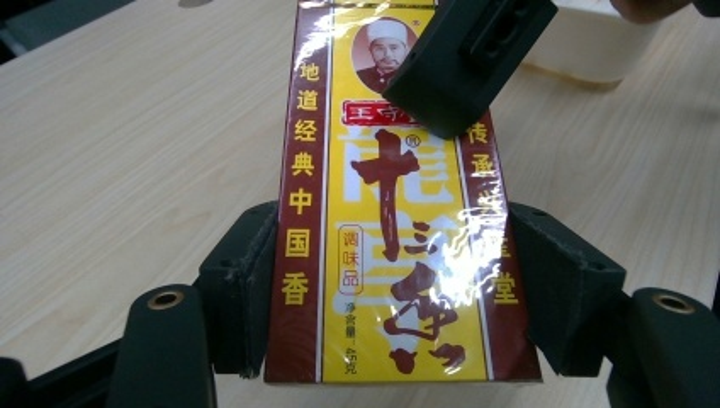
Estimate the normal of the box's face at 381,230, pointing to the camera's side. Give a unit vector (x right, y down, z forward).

x=0.03, y=-0.41, z=-0.91

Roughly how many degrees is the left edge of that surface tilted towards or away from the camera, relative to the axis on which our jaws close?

2 degrees towards the camera

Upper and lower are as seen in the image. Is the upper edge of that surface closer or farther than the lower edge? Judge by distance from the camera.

farther

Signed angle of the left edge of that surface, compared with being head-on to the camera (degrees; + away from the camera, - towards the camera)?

-5

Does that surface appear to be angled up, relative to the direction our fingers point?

yes

